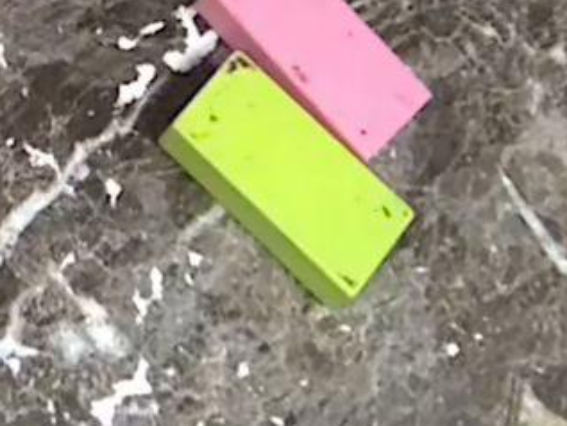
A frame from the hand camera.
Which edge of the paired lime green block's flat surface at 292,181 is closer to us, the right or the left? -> The left edge
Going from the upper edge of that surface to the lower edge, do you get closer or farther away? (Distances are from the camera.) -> Closer
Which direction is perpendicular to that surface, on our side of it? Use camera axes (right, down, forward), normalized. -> [0.33, -0.22, -0.92]
